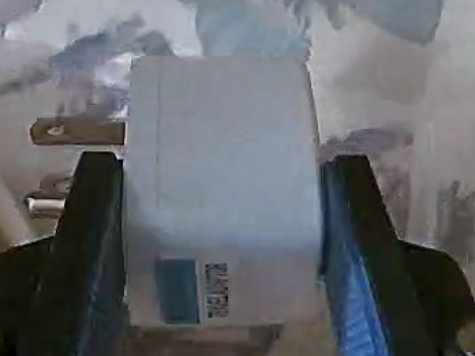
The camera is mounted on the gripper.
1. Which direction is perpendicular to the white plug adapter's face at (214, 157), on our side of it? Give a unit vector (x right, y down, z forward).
[0.04, -0.61, -0.79]
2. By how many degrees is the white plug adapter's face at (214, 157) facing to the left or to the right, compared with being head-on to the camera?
1 degree right
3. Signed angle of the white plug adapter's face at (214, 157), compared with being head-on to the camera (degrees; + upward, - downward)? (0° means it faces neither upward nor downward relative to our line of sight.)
39
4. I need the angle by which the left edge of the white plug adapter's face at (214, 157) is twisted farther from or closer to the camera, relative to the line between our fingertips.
1 degree closer
